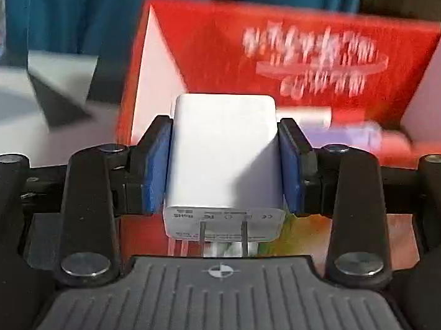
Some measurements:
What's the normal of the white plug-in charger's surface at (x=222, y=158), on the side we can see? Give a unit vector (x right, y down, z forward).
[0.02, -0.49, -0.87]

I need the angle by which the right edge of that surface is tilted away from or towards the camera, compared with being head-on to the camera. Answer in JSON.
{"direction": "away", "degrees": 2}

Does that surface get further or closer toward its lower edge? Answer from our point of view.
closer

